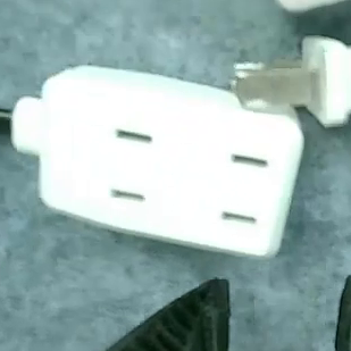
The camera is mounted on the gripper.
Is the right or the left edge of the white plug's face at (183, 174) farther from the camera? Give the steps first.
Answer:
Normal (right, down, forward): x=-0.19, y=0.29, z=-0.94
Result: left
